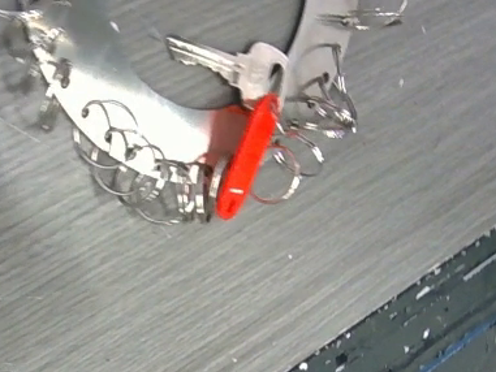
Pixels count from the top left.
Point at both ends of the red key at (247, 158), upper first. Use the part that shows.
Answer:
(274, 94) and (221, 218)
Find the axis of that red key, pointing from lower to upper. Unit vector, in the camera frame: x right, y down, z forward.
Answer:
(0.38, -0.91, 0.15)
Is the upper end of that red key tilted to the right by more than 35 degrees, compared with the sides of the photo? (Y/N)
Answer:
N
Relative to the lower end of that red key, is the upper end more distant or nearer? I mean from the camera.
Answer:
More distant
